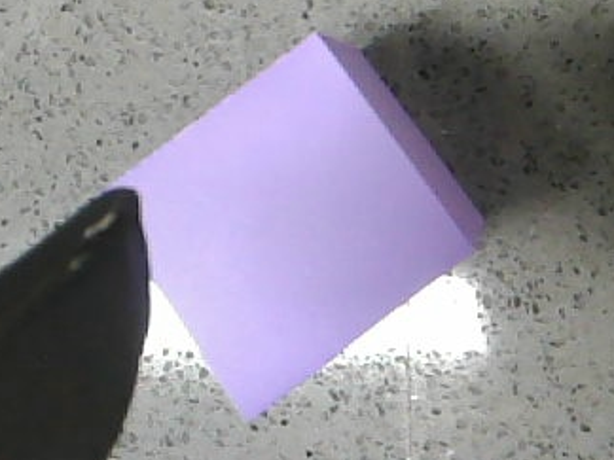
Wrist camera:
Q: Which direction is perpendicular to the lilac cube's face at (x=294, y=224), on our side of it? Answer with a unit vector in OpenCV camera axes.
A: x=-0.20, y=0.11, z=-0.97
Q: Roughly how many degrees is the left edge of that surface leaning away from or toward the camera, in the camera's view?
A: Away by 13°
